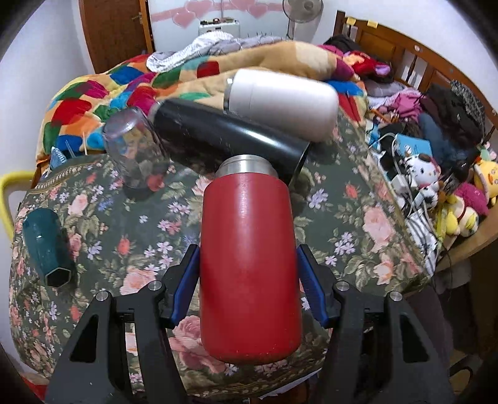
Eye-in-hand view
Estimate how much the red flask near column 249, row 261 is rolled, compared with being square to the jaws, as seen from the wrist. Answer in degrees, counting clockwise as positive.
-5
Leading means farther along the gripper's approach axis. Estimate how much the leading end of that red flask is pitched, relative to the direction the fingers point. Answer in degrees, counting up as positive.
46
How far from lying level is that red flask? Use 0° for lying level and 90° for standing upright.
1°.
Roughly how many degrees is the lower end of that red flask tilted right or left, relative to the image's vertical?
4° right.
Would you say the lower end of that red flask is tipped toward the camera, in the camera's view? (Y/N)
Y
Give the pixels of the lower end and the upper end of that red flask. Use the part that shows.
column 257, row 364 and column 242, row 155
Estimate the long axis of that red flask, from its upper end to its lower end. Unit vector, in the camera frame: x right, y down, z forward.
[0.07, 0.88, -0.47]
